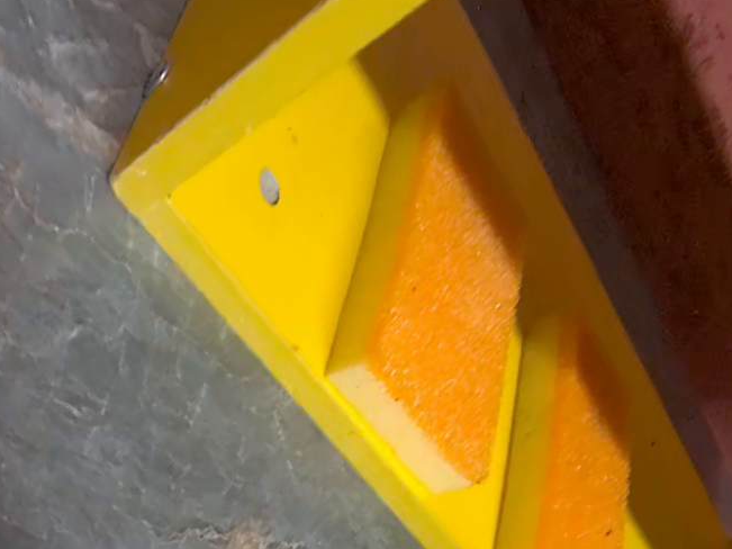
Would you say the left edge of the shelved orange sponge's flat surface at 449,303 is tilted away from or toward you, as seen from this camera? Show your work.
Normal (right, down, forward): (0.81, -0.32, -0.49)
Result: toward
